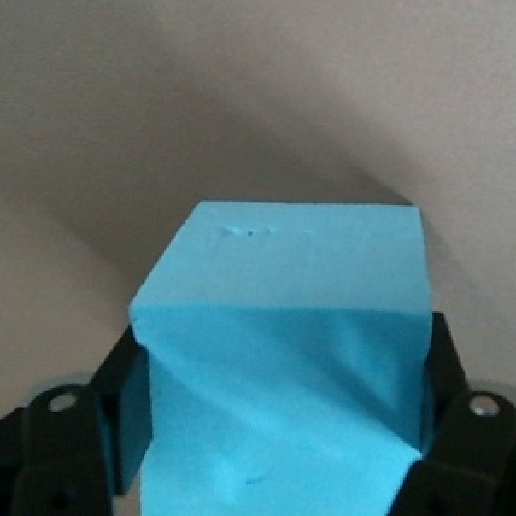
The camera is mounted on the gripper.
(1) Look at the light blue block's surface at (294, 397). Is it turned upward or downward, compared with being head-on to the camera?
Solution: Downward
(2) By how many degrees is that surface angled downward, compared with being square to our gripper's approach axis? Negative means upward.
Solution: 6
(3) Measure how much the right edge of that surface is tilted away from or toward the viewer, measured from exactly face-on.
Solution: 6° toward the viewer
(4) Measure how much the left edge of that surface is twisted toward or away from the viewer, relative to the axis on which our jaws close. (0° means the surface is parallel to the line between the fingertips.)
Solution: 2° away from the viewer
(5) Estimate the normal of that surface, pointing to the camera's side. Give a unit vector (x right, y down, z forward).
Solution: [-0.14, 0.40, -0.91]
